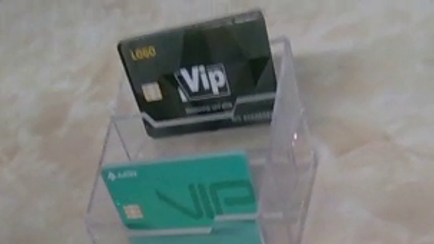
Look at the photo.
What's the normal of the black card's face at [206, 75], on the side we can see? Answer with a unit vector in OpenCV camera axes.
[-0.40, 0.31, -0.86]
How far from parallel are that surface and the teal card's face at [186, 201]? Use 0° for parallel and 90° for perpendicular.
4 degrees
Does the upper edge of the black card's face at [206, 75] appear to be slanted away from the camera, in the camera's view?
no
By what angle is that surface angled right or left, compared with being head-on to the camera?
25 degrees left
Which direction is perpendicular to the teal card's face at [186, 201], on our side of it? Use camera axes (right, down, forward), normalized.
[-0.38, 0.38, -0.84]
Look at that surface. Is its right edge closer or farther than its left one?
closer
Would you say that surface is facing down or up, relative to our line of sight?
down
